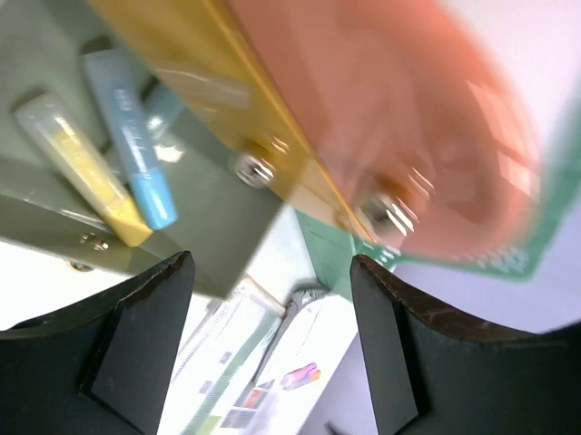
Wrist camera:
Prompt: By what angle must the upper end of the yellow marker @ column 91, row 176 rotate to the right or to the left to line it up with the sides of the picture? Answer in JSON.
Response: {"turn": "right", "degrees": 38}

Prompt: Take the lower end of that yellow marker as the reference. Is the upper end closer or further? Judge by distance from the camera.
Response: Closer

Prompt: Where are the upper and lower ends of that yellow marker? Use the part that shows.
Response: column 31, row 100 and column 143, row 241

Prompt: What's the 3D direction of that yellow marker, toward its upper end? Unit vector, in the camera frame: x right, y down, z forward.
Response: [-0.32, -0.74, -0.59]

